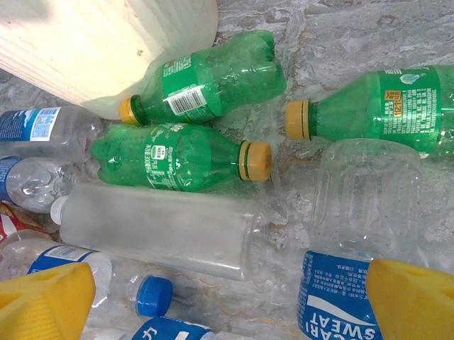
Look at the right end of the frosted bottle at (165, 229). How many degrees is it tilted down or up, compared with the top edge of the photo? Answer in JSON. {"direction": "down", "degrees": 9}
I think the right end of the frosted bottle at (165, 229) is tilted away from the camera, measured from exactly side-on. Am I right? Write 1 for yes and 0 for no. 0
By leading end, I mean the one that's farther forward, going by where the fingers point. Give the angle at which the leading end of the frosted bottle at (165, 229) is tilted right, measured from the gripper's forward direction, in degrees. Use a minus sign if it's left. -70
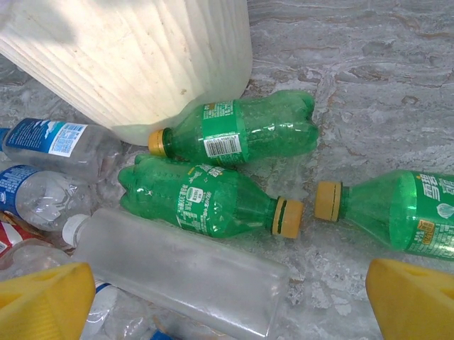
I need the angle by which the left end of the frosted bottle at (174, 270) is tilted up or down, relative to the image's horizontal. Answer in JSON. {"direction": "up", "degrees": 22}
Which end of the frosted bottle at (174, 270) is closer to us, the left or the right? The right end.
